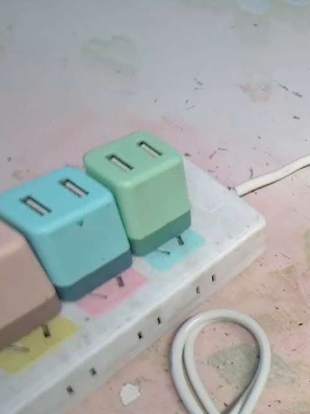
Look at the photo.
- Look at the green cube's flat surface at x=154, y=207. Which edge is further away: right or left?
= right
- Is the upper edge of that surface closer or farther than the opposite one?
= closer
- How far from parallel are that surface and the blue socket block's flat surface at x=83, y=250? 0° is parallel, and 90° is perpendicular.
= 1°
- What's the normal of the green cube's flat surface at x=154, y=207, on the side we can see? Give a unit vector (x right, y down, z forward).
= x=0.67, y=0.45, z=-0.59
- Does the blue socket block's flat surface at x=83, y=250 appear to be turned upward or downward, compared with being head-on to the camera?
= down
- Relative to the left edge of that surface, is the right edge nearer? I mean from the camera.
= no
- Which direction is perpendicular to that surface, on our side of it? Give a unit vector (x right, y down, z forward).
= x=0.66, y=0.45, z=-0.60
